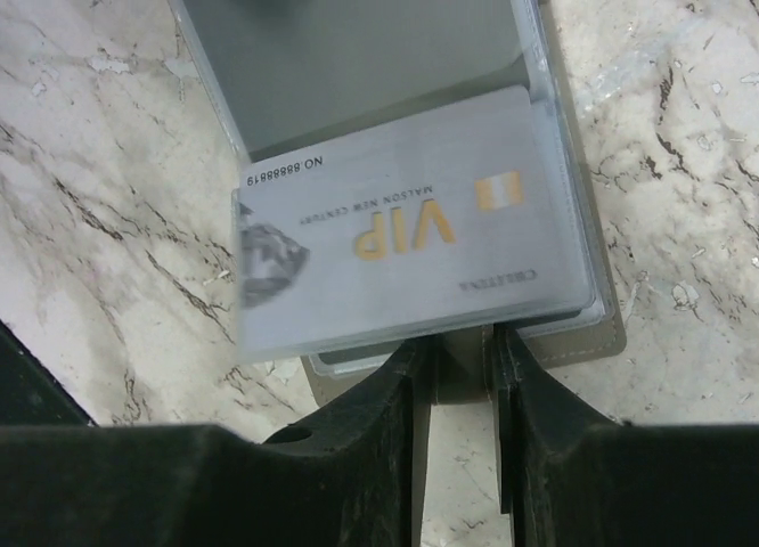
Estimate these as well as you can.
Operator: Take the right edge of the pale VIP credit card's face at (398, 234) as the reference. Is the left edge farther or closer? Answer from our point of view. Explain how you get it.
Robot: Normal (right, down, forward): x=-0.42, y=-0.18, z=-0.89
Result: Farther.
